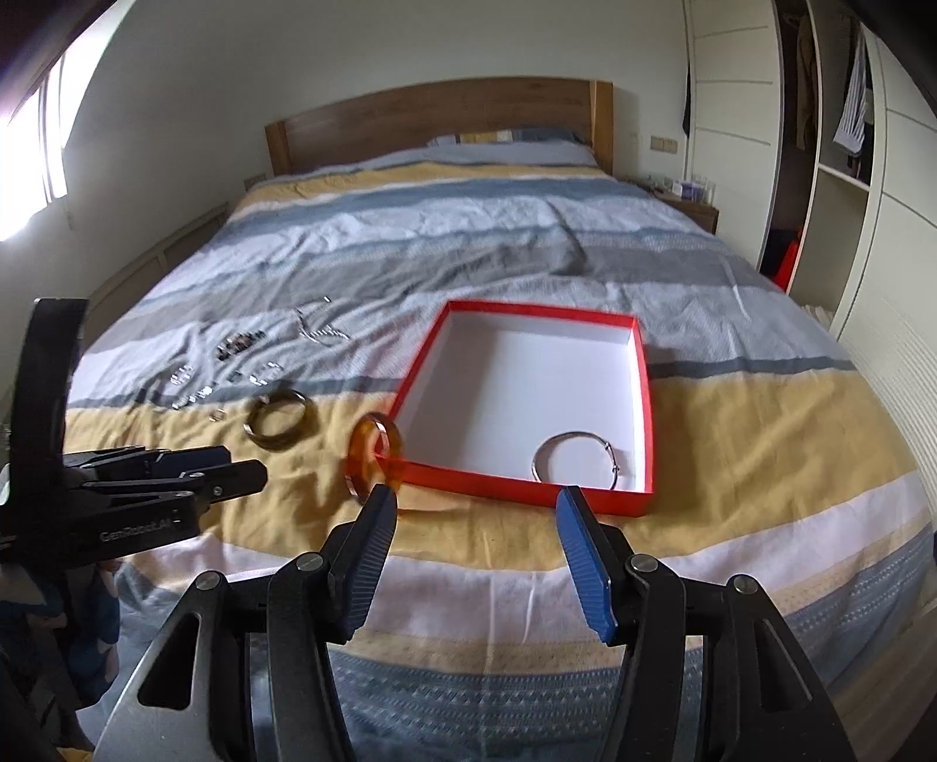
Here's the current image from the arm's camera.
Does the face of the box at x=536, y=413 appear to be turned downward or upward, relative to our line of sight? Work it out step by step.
Normal (right, down, forward): [-0.09, -0.71, -0.69]
Result: up
